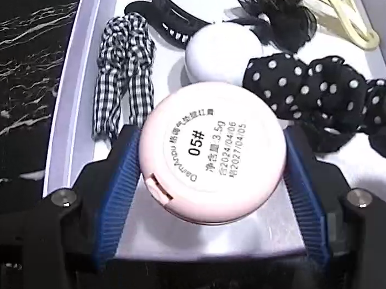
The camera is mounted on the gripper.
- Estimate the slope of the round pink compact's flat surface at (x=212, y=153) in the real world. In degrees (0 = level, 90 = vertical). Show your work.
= Normal (right, down, forward): [-0.01, -0.28, -0.96]
Up: [-0.10, -0.31, -0.95]
Result: 6 degrees.
